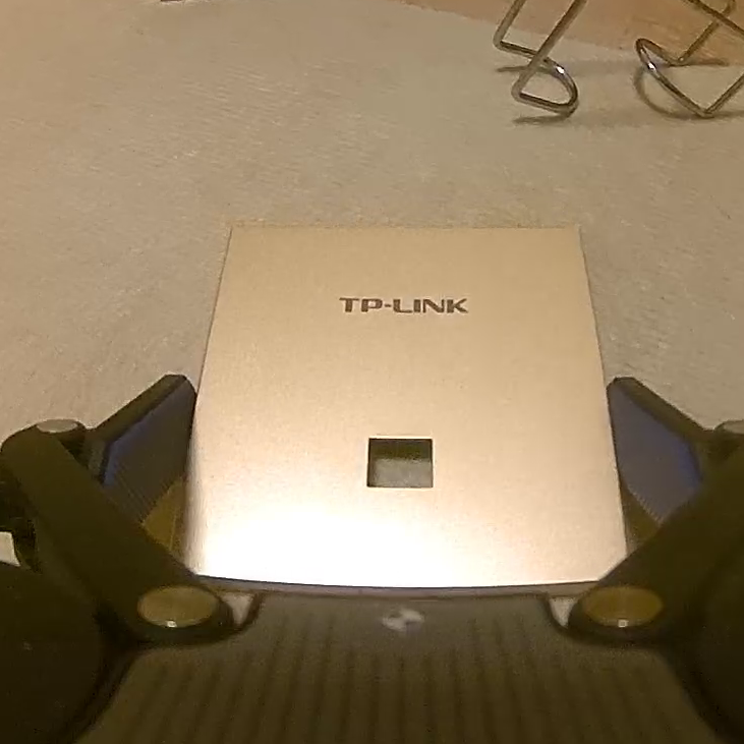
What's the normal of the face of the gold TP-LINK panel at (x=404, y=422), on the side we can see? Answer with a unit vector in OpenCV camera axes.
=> x=-0.05, y=-0.48, z=-0.88
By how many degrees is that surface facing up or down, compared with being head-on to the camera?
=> 25 degrees up
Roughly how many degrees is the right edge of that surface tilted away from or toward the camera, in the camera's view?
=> 1 degree toward
